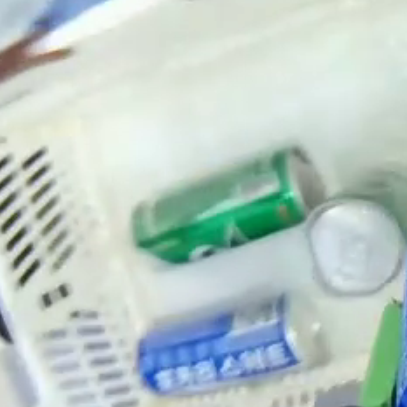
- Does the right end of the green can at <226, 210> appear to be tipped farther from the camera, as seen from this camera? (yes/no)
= no
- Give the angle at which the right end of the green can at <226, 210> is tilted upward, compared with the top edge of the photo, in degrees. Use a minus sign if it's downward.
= 21
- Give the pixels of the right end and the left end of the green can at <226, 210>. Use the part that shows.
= <318, 176> and <135, 245>
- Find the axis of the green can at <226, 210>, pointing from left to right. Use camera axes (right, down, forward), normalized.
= (0.83, -0.31, -0.47)
